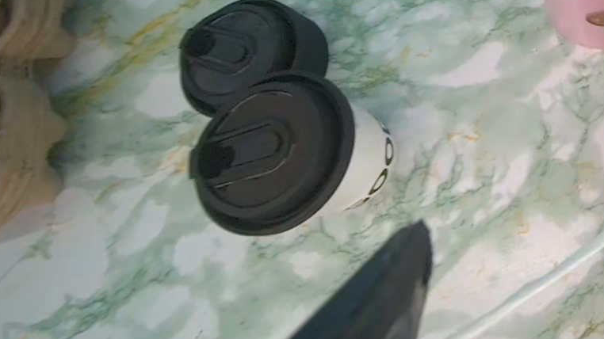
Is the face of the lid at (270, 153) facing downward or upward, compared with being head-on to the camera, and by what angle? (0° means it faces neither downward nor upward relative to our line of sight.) 8 degrees upward.
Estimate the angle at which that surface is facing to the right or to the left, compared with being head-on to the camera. 31 degrees to the left.
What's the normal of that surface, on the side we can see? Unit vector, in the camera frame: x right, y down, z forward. (-0.48, -0.09, -0.87)
